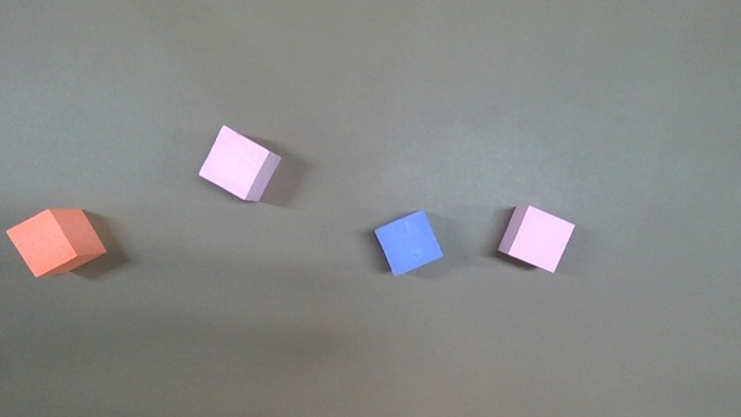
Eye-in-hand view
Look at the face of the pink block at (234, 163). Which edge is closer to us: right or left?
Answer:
Right.
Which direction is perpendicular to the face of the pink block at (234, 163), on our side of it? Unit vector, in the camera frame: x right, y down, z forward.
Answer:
(-0.08, 0.01, -1.00)
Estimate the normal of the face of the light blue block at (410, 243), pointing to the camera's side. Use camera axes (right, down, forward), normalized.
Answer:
(-0.07, -0.02, -1.00)
